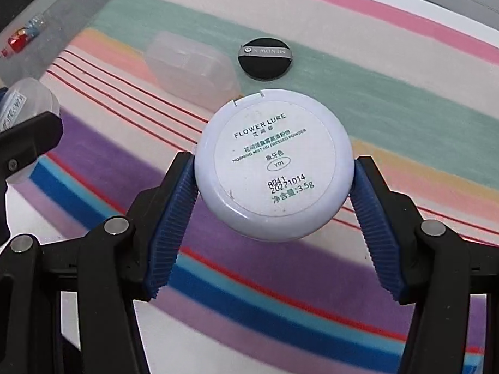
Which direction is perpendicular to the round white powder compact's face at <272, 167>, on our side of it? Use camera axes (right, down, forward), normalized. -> (-0.07, -0.23, -0.97)
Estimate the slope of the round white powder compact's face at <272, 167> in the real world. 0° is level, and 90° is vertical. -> 3°
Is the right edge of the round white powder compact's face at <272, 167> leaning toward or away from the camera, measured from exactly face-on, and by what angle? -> 0°
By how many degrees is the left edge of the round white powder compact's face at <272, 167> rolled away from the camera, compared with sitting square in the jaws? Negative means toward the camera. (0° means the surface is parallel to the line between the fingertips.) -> 1
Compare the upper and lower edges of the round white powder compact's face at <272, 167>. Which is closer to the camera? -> Lower
